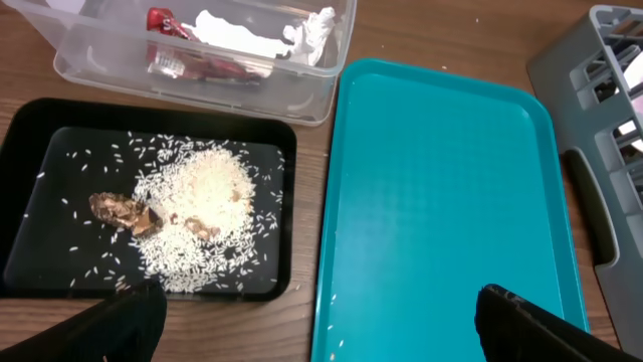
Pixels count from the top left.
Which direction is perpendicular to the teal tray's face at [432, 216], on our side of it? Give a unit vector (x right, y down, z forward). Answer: x=0.16, y=-0.36, z=-0.92
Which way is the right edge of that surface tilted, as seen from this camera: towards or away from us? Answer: Away from us
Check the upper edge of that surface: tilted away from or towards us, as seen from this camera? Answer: Away from us
